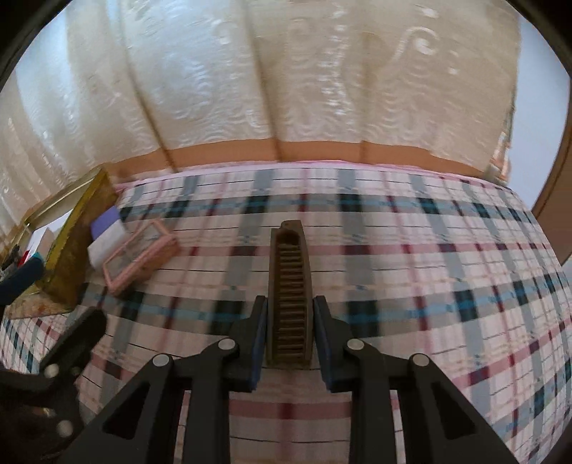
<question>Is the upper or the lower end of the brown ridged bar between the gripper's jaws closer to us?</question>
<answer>Lower.</answer>
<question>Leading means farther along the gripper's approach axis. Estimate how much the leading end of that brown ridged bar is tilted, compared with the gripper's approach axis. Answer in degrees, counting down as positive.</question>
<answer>-38</answer>
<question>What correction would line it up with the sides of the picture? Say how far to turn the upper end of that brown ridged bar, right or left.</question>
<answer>Turn it right by 2°.</answer>
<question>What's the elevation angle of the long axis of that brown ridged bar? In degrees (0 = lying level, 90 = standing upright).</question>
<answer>2°.</answer>
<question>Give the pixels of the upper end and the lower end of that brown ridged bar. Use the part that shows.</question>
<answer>column 286, row 220 and column 291, row 370</answer>
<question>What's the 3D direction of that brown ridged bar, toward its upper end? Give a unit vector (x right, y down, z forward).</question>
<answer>(-0.02, -0.75, 0.66)</answer>
